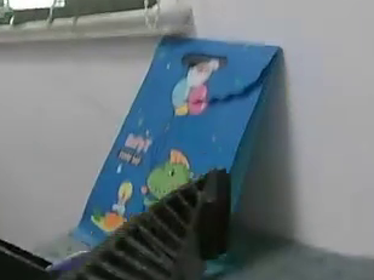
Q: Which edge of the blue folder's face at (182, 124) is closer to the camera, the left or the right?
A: The right edge.
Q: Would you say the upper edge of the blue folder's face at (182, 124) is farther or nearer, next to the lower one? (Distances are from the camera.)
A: Farther.
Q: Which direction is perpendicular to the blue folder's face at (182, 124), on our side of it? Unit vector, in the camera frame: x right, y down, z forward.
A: x=-0.67, y=-0.30, z=-0.68
